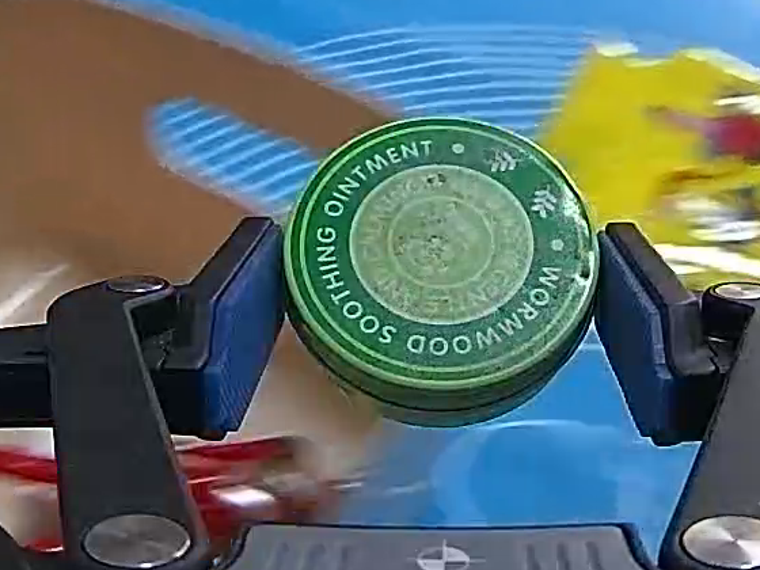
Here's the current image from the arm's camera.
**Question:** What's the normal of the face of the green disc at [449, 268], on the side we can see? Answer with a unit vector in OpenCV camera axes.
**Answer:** (-0.08, -0.39, -0.92)

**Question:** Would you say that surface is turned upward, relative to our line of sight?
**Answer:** yes

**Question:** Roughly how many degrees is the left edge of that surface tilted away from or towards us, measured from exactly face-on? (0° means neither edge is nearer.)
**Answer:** 1° away from us

